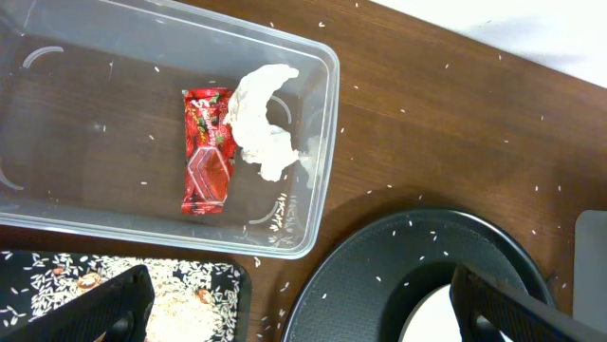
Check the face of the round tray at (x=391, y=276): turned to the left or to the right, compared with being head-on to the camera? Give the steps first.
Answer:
Normal (right, down, forward): x=0.22, y=-0.11, z=-0.97
Result: To the right.
